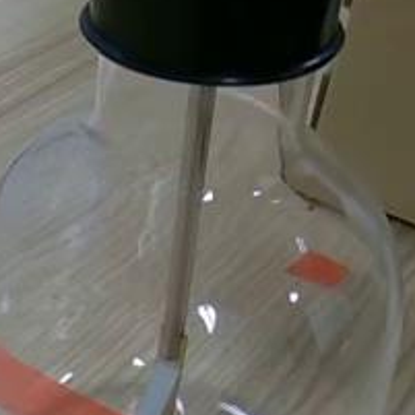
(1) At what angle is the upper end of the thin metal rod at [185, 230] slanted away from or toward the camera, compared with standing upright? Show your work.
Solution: Ends: upper [203, 86]; lower [169, 360]
Axis, lower to upper (right, down, forward): x=0.12, y=-0.94, z=-0.33
Up: x=0.12, y=-0.85, z=-0.52
Result: away by 12°
